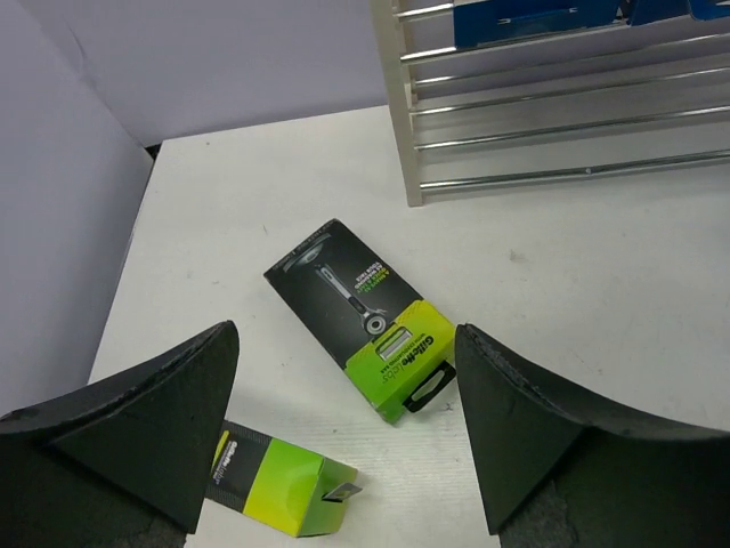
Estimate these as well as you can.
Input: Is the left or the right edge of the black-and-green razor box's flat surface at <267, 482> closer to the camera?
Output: the right edge
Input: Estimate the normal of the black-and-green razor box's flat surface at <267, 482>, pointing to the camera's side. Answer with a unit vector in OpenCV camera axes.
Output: (-0.20, -0.49, -0.85)
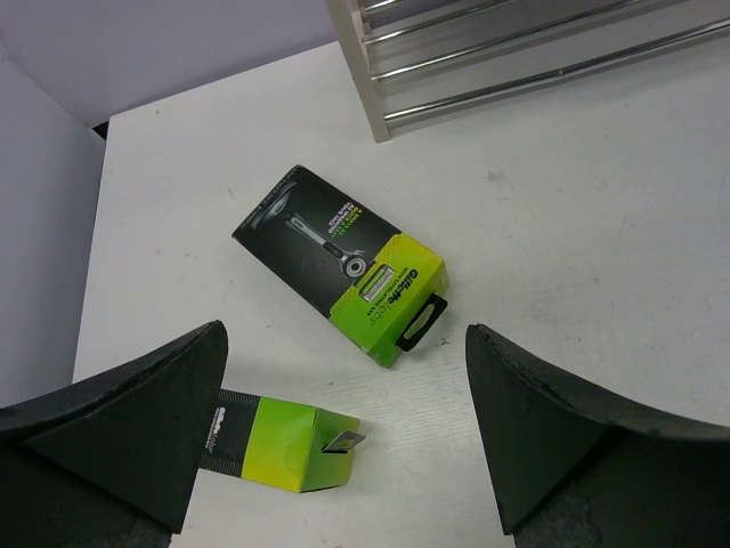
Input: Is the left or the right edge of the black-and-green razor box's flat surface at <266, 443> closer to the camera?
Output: the right edge
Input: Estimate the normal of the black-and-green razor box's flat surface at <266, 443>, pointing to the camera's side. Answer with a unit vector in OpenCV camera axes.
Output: (-0.25, -0.38, -0.89)
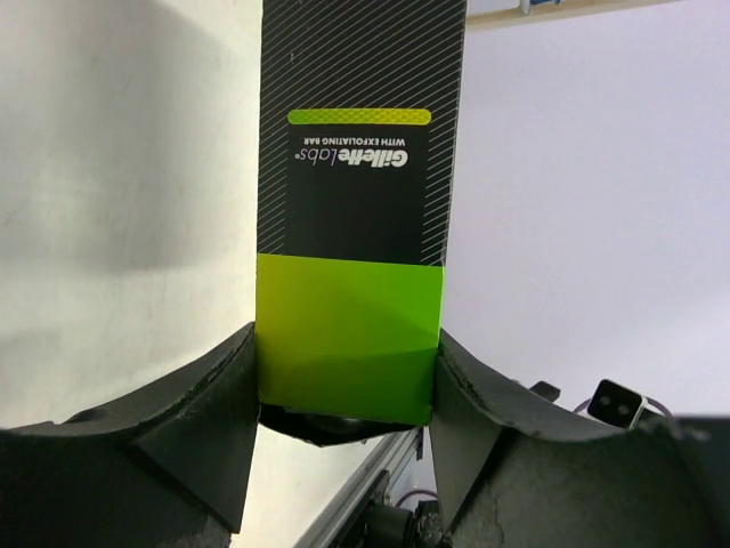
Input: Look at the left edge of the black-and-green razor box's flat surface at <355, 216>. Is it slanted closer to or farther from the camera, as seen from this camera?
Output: farther from the camera
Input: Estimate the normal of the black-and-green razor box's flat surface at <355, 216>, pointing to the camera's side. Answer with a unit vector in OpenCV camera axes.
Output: (-0.18, 0.09, -0.98)
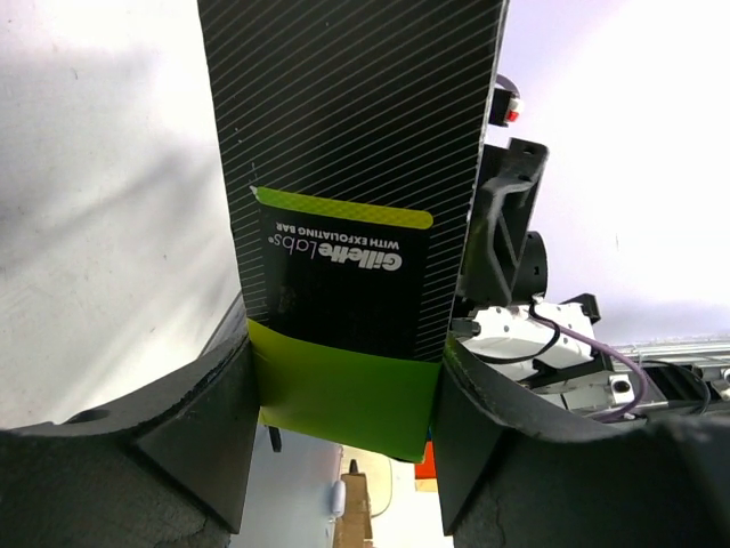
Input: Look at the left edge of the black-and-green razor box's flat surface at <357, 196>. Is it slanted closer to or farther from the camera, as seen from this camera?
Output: farther from the camera
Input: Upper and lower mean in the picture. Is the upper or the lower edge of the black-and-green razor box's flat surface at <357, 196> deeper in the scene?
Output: the lower edge
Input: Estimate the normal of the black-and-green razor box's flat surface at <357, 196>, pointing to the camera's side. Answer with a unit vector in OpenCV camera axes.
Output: (-0.21, 0.49, -0.85)
